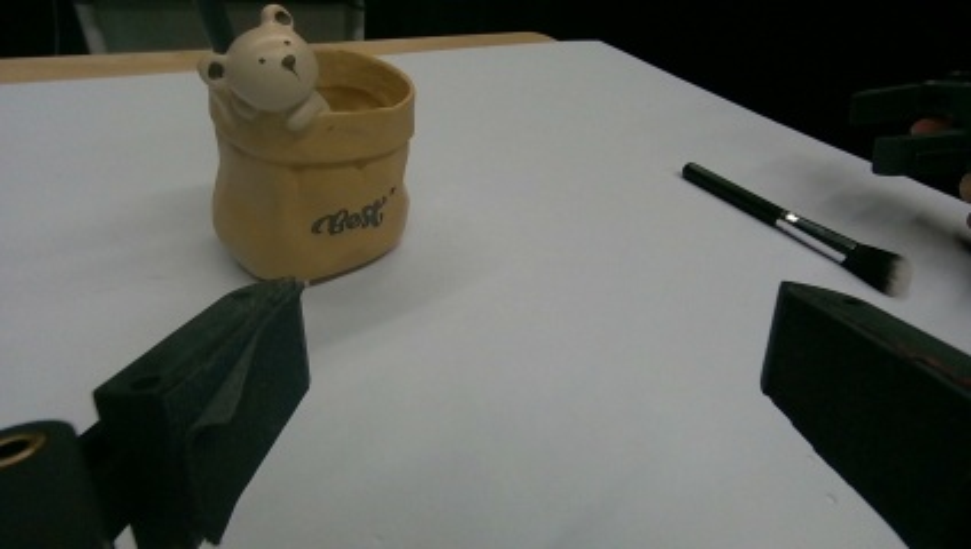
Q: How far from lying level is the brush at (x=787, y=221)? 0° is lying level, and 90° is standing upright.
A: 1 degree.
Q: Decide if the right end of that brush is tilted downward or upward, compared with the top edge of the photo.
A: Down.
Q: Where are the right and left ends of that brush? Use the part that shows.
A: (x=912, y=285) and (x=683, y=167)
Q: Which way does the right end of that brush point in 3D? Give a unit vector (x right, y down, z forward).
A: (0.67, 0.55, -0.49)
